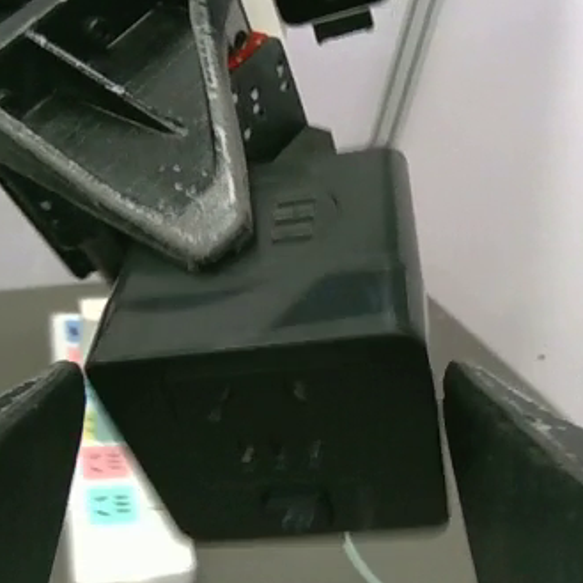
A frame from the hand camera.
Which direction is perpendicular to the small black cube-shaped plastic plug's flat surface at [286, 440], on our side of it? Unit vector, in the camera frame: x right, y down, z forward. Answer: [-0.09, 0.62, -0.78]
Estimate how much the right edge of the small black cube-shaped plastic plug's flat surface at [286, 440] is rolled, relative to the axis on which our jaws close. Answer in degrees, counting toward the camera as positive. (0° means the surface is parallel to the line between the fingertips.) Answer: 6
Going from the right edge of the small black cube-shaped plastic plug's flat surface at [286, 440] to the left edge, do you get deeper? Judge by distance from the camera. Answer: Yes.
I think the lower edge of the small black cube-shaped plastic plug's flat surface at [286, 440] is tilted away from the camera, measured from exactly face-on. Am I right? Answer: Yes.
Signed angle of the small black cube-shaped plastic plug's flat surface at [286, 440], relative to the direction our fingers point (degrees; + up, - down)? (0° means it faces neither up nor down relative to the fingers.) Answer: 12
